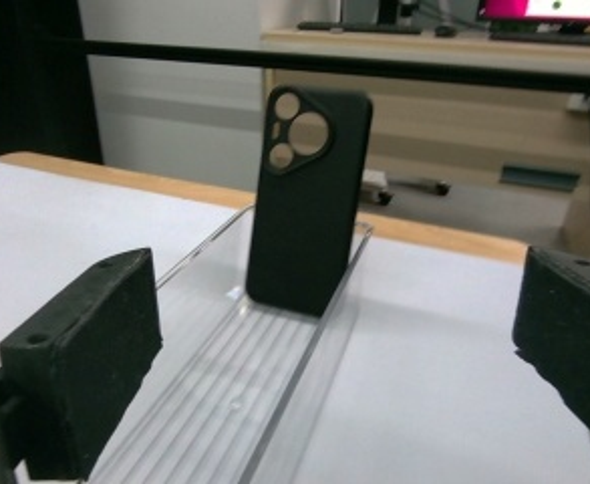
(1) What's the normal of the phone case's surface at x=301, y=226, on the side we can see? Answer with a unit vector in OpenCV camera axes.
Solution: [-0.30, 0.14, -0.94]
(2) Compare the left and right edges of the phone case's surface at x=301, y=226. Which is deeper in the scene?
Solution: The left edge
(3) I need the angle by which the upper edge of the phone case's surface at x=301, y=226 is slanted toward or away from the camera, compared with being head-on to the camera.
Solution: Toward the camera by 6°
